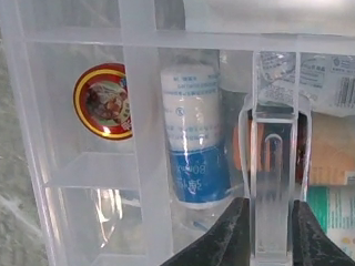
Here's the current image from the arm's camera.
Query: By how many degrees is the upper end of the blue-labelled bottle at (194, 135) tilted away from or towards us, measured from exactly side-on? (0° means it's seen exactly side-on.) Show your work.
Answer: Ends: upper (185, 64); lower (203, 204)
Axis, lower to upper (right, down, forward): (-0.13, -0.96, -0.24)
Result: 15 degrees towards us.
